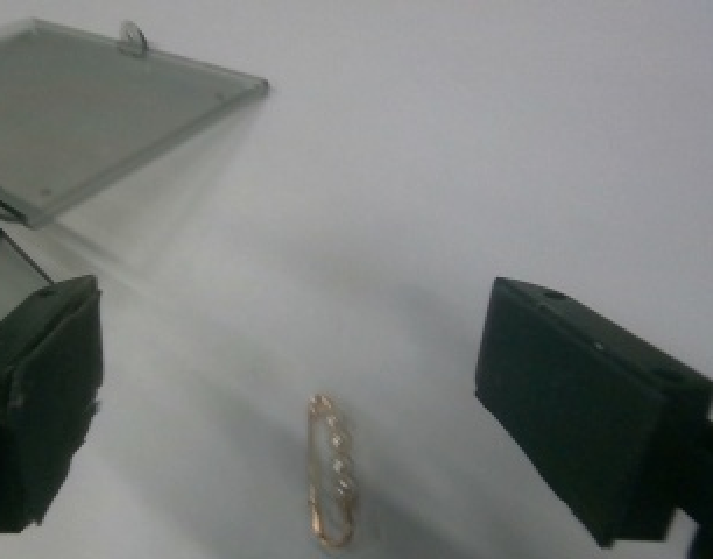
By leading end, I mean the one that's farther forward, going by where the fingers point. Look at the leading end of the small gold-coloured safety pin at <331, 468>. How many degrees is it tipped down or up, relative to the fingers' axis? up by 40 degrees
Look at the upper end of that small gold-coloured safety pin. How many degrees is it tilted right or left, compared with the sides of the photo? left by 2 degrees
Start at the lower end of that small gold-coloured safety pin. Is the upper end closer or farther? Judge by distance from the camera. farther
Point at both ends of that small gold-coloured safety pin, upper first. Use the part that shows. <328, 394> and <333, 548>
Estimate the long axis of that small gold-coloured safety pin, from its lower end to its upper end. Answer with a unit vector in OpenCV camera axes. [-0.06, -0.85, 0.52]
